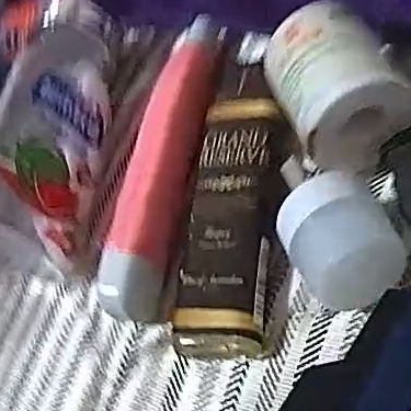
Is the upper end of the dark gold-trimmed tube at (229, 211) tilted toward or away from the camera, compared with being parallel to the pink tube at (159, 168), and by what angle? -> away from the camera by 3°
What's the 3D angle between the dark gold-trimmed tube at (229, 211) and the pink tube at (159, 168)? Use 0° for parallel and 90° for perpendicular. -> 4°
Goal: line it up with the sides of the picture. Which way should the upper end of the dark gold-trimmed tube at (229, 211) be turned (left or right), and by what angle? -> turn it left by 8°
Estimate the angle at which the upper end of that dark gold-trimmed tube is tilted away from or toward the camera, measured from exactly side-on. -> away from the camera by 27°
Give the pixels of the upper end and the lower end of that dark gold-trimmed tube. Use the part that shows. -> (257, 62) and (215, 361)
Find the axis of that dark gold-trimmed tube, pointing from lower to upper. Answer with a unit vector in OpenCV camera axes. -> [0.17, -0.88, 0.44]
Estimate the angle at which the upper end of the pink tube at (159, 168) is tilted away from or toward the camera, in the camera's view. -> away from the camera by 27°
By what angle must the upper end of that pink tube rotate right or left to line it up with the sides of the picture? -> turn it left by 15°
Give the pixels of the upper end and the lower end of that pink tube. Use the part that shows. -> (207, 20) and (125, 319)
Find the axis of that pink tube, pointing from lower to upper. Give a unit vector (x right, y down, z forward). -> [0.22, -0.89, 0.40]
